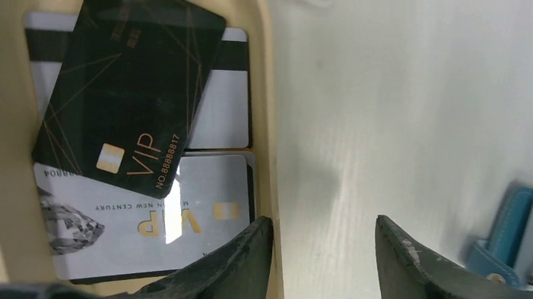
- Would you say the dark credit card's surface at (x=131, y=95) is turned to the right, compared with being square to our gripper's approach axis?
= Yes.
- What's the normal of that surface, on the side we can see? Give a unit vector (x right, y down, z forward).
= (0.03, 0.13, -0.99)
